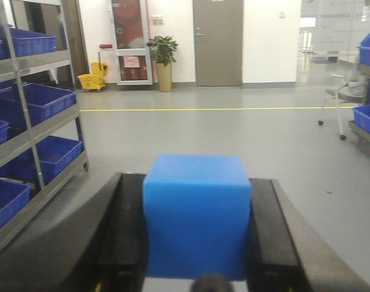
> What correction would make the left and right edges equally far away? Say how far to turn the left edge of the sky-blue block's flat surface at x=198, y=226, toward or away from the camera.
turn it toward the camera by 4 degrees
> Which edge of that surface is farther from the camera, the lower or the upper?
lower
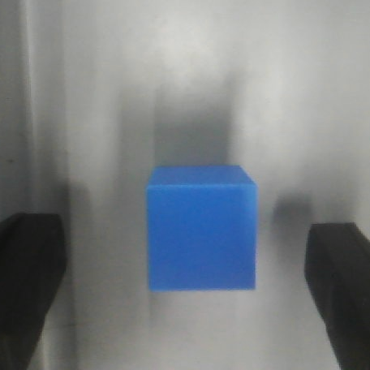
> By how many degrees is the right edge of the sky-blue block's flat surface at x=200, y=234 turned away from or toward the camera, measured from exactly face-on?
away by 3 degrees
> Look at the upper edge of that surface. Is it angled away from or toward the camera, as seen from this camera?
toward
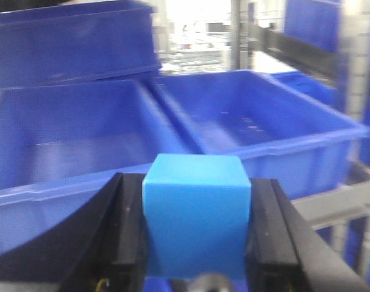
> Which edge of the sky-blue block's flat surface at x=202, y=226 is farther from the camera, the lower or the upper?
lower
